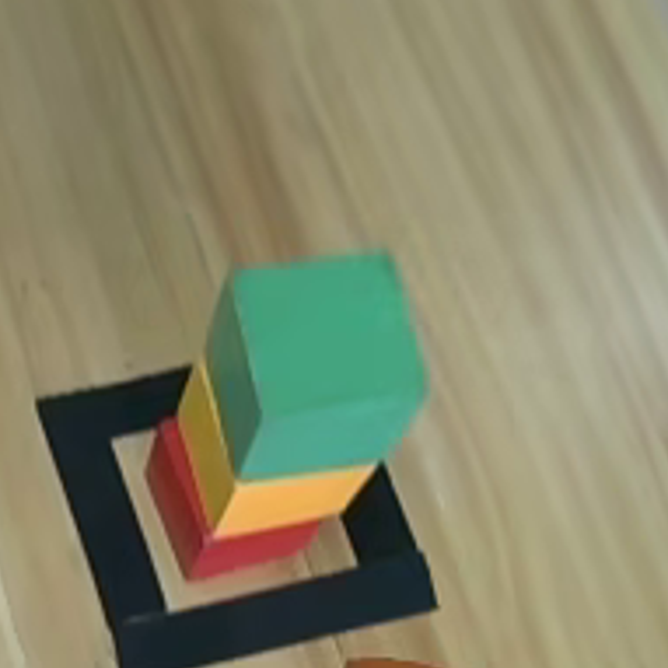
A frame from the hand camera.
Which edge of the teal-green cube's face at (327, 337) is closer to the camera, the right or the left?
left
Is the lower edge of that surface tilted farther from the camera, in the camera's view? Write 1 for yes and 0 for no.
0
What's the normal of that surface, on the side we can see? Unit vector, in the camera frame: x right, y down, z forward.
[0.22, -0.42, -0.88]
